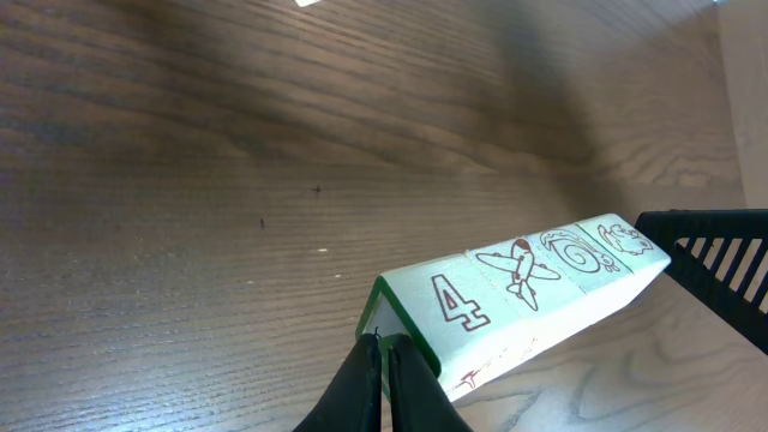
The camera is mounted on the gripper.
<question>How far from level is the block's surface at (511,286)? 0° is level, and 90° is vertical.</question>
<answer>43°.</answer>
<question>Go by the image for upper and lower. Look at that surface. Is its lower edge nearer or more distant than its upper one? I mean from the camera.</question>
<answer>Nearer.</answer>
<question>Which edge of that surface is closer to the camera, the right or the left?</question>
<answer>The left edge.</answer>
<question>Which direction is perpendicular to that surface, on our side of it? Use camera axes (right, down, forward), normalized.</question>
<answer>[0.27, -0.74, -0.61]</answer>
